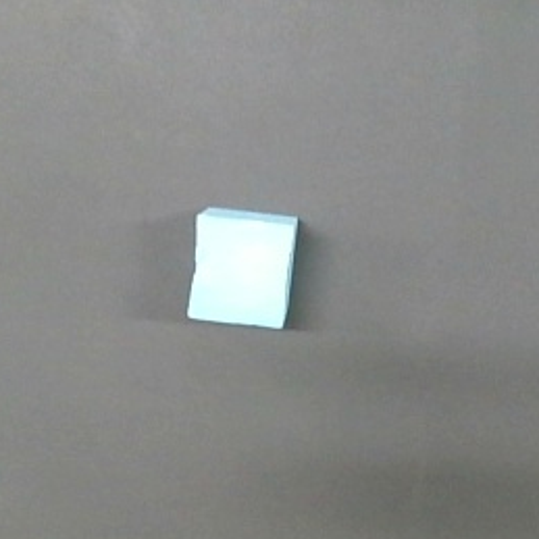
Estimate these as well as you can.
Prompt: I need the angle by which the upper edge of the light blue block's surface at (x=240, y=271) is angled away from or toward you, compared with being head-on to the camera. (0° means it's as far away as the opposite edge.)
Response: 4 deg away

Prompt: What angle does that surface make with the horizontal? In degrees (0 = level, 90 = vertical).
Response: 14 deg

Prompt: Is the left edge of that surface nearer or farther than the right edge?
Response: farther

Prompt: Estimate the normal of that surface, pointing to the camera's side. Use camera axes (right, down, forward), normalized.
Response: (-0.14, -0.07, -0.99)

